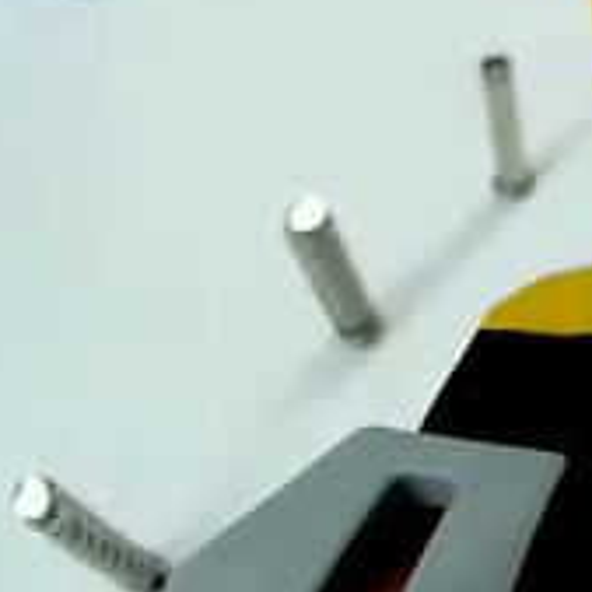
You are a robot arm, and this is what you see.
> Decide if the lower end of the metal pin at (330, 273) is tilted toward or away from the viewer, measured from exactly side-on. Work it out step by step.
Ends: lower (368, 343); upper (296, 201)
Axis, upper to lower (right, down, forward): (0.31, 0.57, 0.76)
Result: Away from the viewer
